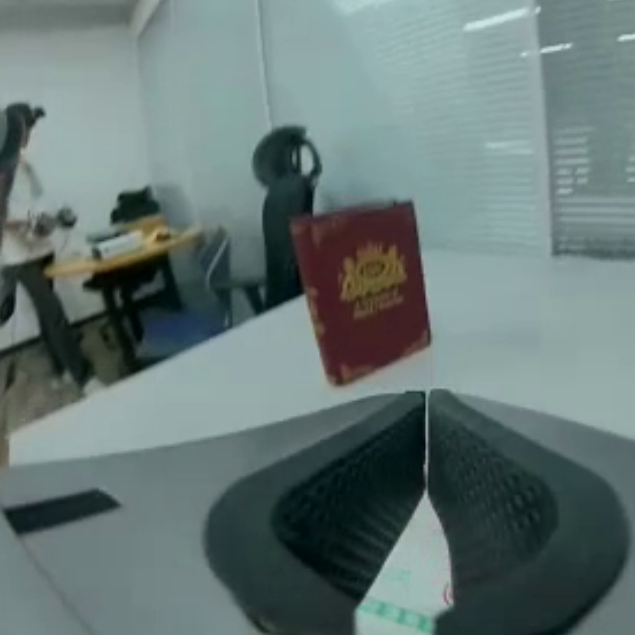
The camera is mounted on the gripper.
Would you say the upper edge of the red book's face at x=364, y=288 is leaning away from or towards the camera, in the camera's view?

towards the camera

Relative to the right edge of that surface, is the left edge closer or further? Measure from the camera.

closer

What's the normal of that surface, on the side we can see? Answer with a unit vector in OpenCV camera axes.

x=0.29, y=0.30, z=-0.91

